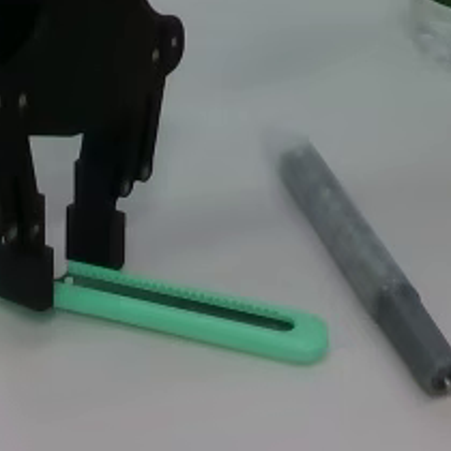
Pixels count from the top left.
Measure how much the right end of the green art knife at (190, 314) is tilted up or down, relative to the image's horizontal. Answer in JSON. {"direction": "down", "degrees": 12}
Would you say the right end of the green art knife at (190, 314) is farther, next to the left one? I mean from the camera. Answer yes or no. no
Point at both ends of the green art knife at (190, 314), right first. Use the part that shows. (328, 344) and (54, 285)
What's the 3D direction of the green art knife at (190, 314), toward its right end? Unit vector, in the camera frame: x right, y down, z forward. (0.96, 0.18, -0.22)
